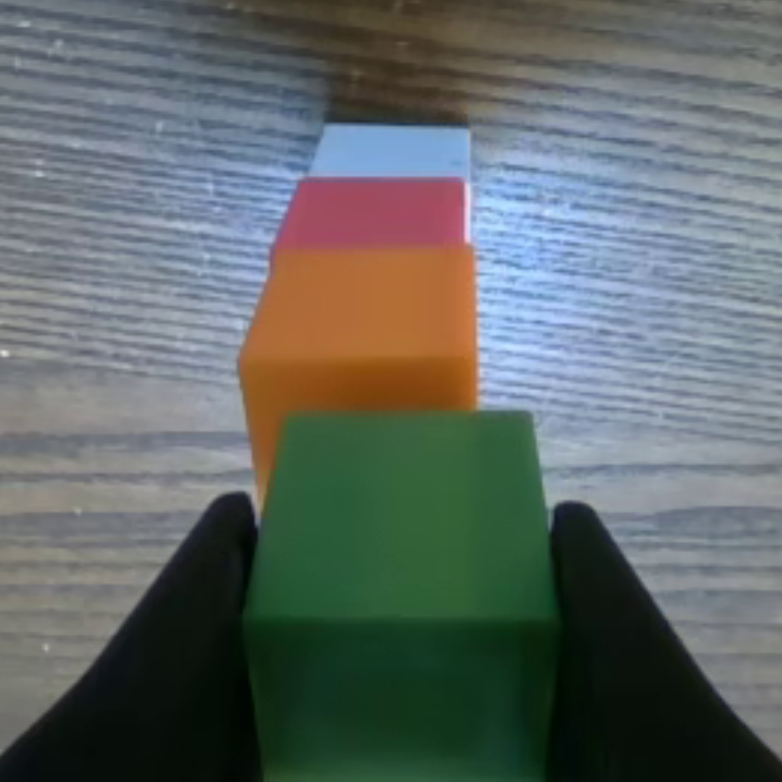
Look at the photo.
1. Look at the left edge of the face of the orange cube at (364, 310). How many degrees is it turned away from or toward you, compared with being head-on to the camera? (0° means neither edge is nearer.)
1° away
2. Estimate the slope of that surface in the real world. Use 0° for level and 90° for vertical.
83°
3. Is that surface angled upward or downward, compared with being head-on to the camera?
up
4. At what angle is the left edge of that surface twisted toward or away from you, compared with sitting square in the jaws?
0°
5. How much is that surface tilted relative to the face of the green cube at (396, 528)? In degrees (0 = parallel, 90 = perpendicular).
5°
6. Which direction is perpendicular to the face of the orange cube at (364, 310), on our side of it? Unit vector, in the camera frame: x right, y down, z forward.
[0.00, -0.75, -0.66]
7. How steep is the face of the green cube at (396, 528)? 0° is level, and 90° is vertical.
78°
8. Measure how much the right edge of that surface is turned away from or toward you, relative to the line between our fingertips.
2° toward
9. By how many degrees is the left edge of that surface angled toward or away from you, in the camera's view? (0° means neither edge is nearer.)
2° away
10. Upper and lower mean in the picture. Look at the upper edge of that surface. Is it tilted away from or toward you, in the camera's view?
away
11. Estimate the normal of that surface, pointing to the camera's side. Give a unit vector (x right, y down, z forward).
[-0.03, -0.70, -0.72]
